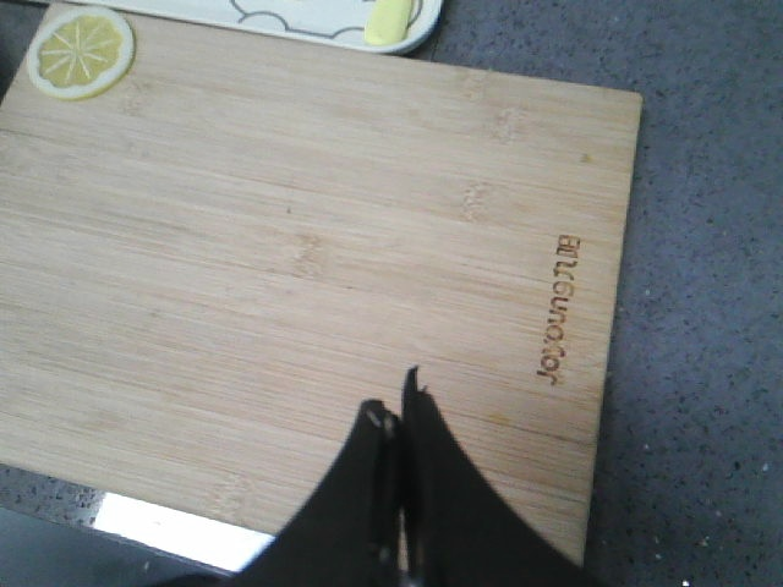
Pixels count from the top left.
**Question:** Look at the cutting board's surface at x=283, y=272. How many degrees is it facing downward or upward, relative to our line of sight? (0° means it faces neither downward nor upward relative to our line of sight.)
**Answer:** Up by 20 degrees.

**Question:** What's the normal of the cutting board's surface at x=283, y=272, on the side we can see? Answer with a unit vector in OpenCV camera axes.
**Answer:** x=-0.05, y=-0.31, z=-0.95

